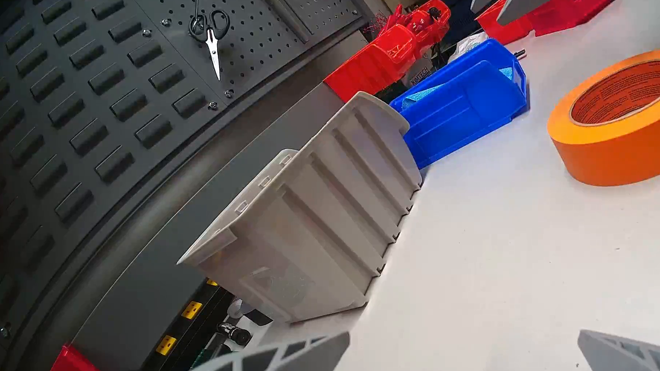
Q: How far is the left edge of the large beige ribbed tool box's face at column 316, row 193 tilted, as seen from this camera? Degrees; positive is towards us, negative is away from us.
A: 40
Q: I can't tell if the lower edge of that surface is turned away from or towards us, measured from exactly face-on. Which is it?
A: Towards us.
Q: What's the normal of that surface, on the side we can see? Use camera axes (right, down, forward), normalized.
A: (0.65, -0.27, -0.71)
